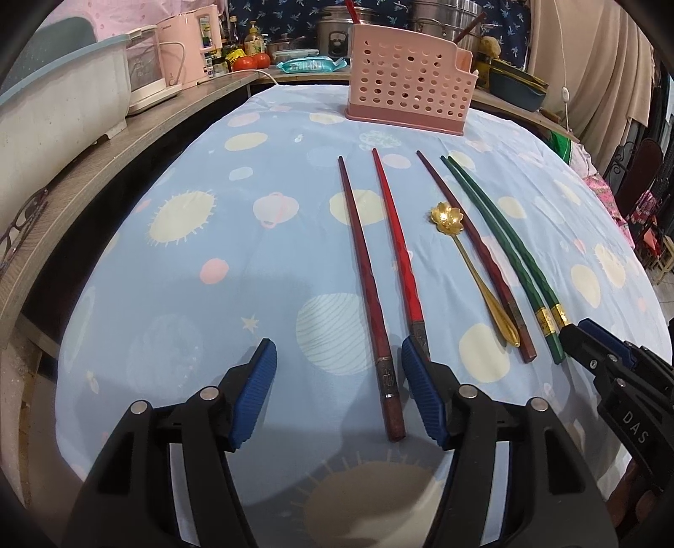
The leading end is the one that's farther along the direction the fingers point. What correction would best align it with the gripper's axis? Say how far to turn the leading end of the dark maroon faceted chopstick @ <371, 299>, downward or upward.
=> Turn it down by 37°
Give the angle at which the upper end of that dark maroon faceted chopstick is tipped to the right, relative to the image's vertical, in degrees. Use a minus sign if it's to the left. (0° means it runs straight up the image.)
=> -11
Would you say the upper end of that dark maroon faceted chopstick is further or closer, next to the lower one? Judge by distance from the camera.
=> Further
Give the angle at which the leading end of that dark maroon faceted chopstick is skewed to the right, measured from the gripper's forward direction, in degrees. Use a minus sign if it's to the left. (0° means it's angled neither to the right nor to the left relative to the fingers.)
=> -7
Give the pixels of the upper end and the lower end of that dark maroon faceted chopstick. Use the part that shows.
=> <339, 156> and <396, 441>
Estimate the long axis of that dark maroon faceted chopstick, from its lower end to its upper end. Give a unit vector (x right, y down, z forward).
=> [-0.10, -0.79, 0.61]
